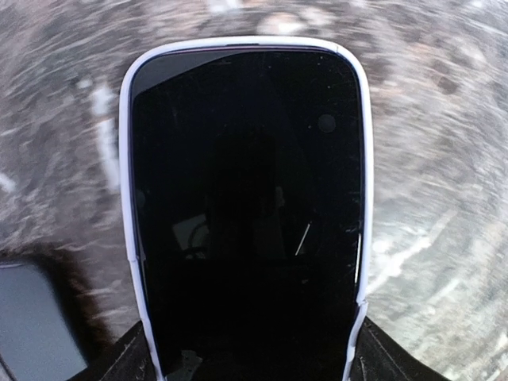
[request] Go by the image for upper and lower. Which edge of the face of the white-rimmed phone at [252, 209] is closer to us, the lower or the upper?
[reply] upper
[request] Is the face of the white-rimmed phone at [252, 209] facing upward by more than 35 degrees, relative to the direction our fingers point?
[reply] no
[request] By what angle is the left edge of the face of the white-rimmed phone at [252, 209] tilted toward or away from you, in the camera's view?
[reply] toward by 2 degrees
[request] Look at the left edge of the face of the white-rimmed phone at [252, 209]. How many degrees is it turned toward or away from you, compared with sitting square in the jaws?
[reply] toward by 1 degree
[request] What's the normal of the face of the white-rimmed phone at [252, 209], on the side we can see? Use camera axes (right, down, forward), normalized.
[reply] [0.03, 0.09, -1.00]
